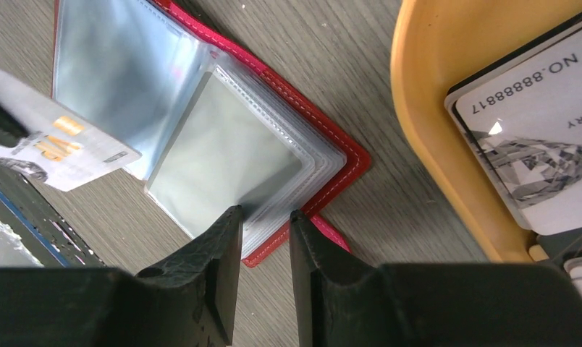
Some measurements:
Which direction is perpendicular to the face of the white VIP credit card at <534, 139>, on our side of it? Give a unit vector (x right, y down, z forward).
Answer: x=-0.37, y=0.44, z=-0.82
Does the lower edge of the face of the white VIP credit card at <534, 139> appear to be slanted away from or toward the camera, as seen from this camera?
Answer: Away.
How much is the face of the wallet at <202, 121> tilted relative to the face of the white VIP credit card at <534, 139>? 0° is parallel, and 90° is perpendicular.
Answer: 2°.
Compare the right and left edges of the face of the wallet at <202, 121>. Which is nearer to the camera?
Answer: Right.
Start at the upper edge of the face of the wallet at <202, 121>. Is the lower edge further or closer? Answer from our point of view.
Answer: Further.
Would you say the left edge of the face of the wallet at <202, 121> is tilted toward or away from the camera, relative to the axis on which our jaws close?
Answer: Away.
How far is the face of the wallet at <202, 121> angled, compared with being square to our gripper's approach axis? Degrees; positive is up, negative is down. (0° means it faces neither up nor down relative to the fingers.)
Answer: 22
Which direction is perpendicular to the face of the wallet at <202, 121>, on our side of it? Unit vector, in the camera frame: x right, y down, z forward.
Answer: x=-0.36, y=0.42, z=-0.83
